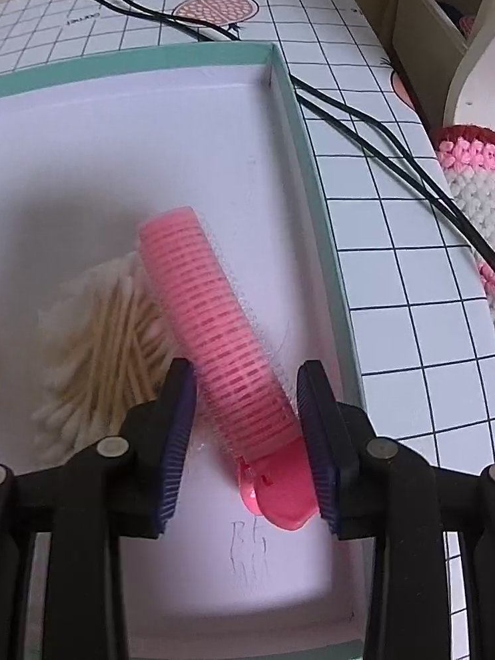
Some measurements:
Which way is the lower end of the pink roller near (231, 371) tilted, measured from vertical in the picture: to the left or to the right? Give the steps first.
Ends: lower (304, 525); upper (164, 213)
Result: To the right
